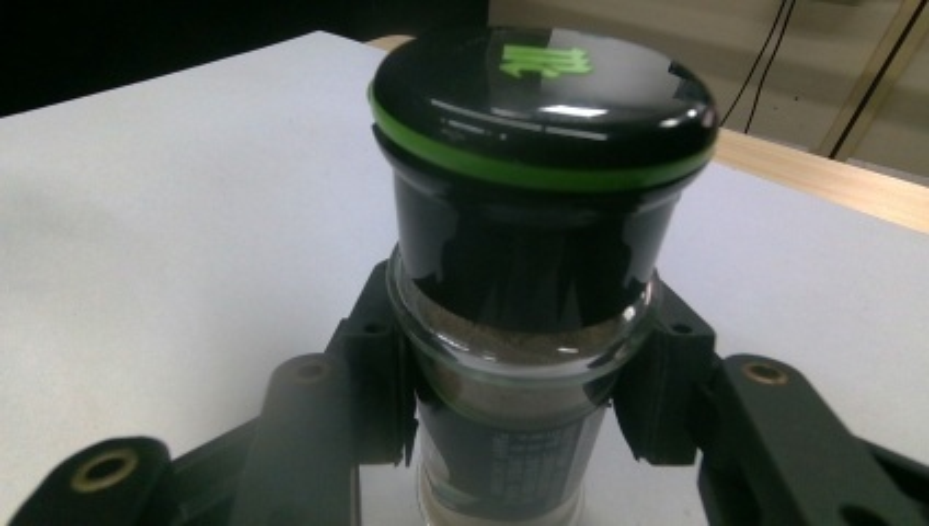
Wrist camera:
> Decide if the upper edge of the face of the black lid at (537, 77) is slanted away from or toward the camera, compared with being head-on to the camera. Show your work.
Normal (right, down, forward): (-0.01, -0.77, -0.64)
Result: Away from the camera.
